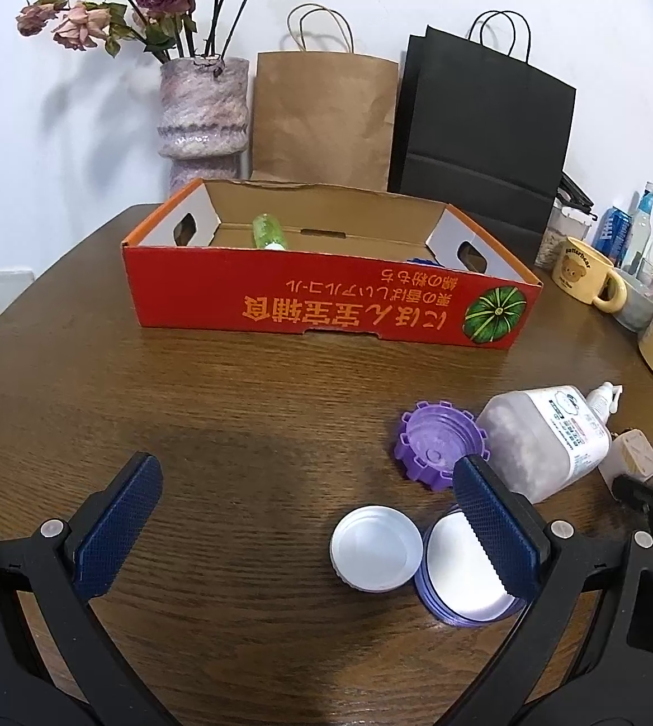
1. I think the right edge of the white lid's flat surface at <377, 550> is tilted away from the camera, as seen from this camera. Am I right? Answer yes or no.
yes
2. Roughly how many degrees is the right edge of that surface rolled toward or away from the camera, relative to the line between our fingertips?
away from the camera by 6°
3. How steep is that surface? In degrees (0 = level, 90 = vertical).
4°
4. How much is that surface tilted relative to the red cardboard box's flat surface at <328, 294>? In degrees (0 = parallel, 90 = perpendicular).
90°
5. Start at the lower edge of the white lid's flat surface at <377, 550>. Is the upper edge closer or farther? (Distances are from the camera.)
farther
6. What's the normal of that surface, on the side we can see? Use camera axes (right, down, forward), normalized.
(0.15, -0.69, -0.71)
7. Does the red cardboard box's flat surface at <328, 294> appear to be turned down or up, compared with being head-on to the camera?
down
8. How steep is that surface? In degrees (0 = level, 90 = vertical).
86°
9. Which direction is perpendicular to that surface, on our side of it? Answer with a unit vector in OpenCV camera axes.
(0.07, 0.72, -0.69)
